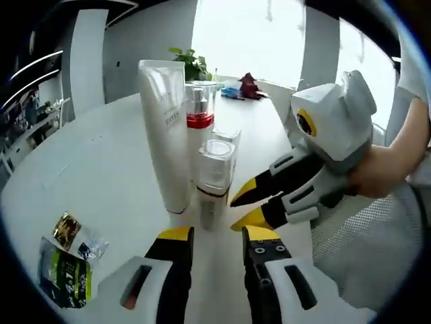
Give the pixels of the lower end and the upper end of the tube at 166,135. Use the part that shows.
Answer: 182,213 and 160,57
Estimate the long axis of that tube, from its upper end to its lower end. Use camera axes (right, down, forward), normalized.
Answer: (-0.03, 0.80, 0.59)
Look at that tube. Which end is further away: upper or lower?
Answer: the lower end
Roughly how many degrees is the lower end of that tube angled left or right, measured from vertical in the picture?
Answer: 8 degrees right
